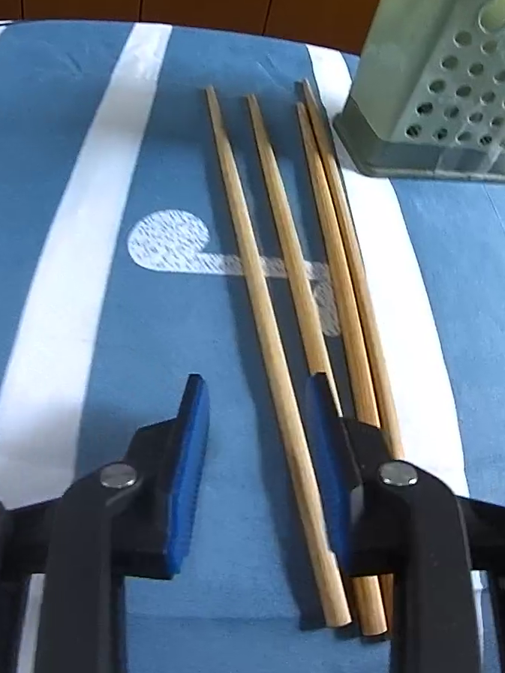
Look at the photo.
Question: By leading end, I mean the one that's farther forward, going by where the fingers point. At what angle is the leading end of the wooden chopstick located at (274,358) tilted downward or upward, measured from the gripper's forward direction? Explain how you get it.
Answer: Ends: upper (209,86); lower (339,626)
Axis, lower to upper (right, down, forward): [-0.19, -0.86, 0.47]
Fingers: [0.00, -0.39, 0.92]
Result: 39° upward

